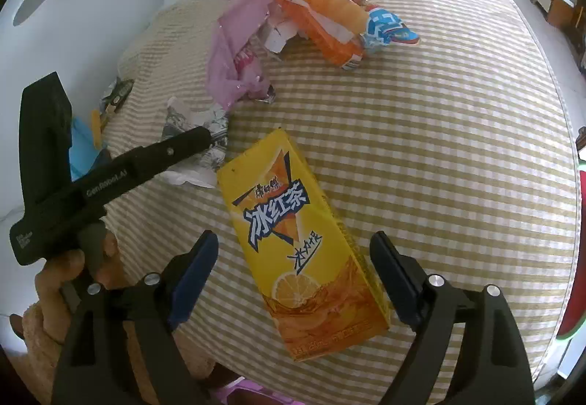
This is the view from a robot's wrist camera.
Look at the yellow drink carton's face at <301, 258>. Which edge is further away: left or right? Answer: left
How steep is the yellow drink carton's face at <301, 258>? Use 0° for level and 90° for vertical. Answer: 2 degrees
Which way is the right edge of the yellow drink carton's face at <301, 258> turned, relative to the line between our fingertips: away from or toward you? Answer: toward
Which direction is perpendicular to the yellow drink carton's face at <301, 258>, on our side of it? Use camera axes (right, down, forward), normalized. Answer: x=-0.37, y=-0.21, z=-0.91
